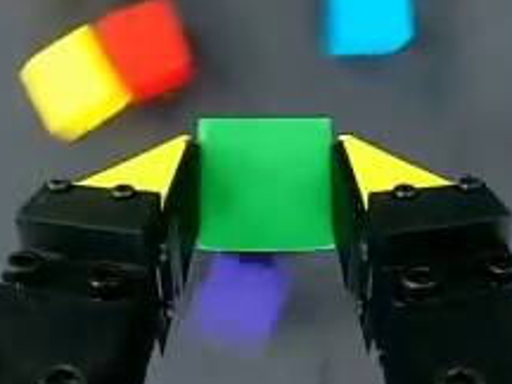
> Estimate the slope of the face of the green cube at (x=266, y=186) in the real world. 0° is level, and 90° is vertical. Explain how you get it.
Normal (right, down, forward): [-0.03, 0.00, -1.00]
Up: [0.00, 0.01, -1.00]
Result: 2°
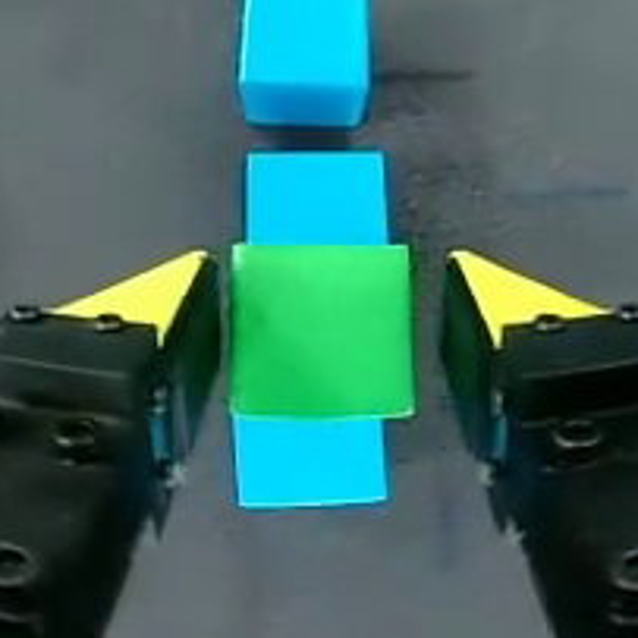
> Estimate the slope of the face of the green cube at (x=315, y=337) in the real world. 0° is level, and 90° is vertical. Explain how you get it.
Normal (right, down, forward): [-0.02, 0.12, -0.99]
Up: [0.01, -0.04, -1.00]
Result: 10°
